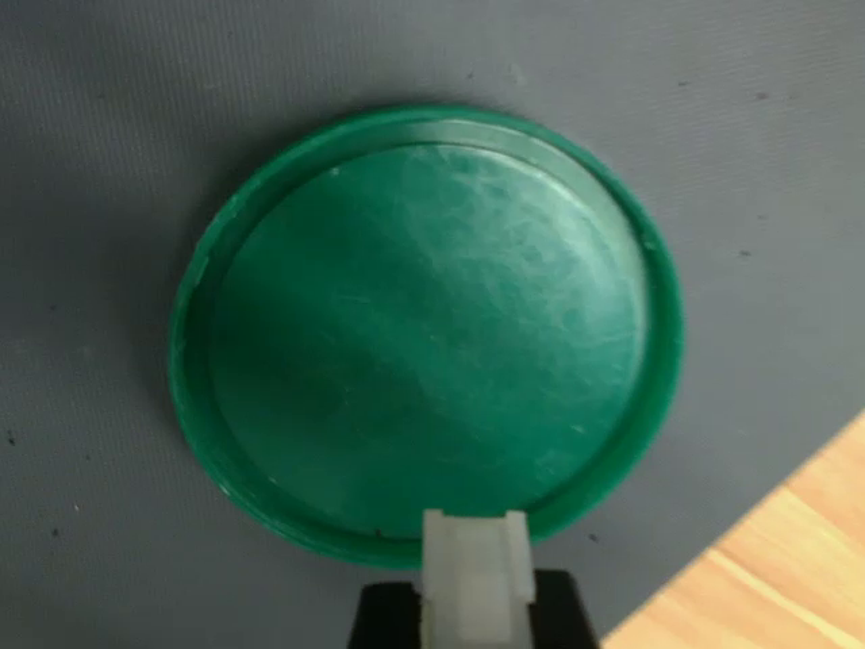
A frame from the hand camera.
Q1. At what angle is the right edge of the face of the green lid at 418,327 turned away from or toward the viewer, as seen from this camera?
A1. 5° away

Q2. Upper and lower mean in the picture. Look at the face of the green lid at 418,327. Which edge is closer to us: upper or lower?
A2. upper

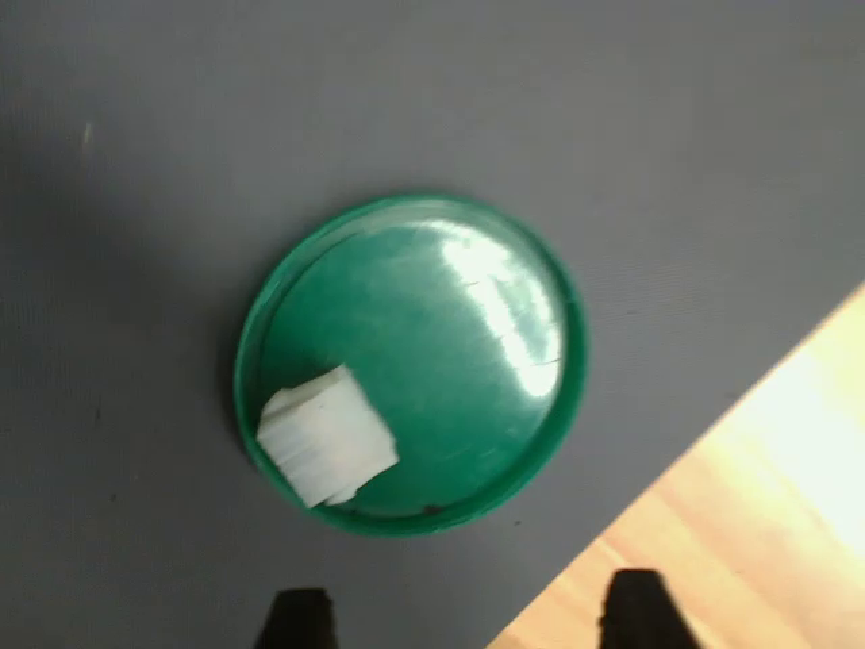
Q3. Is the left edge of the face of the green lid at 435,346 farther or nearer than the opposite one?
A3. nearer

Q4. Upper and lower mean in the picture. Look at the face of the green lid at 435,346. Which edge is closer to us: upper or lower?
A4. upper

